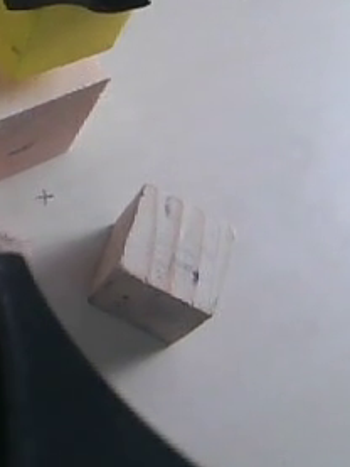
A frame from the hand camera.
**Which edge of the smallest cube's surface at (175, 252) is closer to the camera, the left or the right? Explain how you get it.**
Normal (right, down, forward): x=0.40, y=-0.41, z=-0.82
Result: The left edge.

